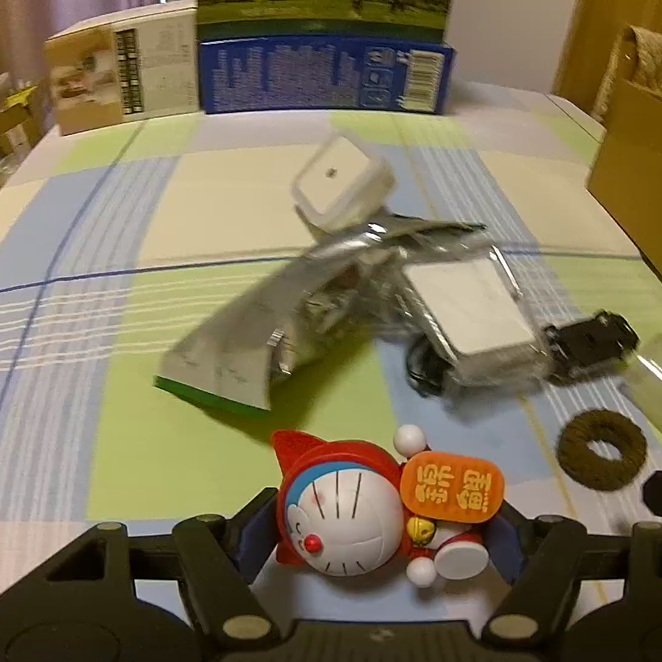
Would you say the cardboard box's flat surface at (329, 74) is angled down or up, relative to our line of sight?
down
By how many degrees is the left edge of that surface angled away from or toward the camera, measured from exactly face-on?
toward by 4°
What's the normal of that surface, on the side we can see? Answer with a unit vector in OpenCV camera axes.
(0.09, 0.71, -0.70)
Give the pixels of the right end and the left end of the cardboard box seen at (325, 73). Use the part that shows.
(451, 81) and (200, 80)
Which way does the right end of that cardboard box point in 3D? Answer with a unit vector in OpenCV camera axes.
(1.00, -0.05, 0.08)
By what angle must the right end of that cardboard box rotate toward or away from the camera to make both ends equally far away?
turn it toward the camera by 4°
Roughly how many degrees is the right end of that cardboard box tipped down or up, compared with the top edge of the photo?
0°
